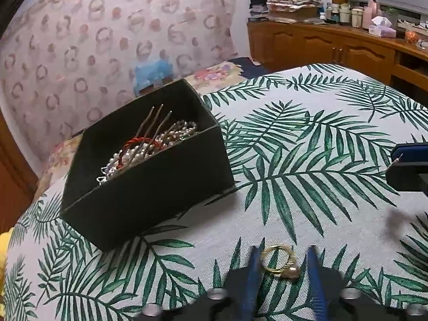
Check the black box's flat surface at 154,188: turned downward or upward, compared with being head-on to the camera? Downward
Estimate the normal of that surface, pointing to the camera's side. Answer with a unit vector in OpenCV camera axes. (0.33, 0.57, -0.76)
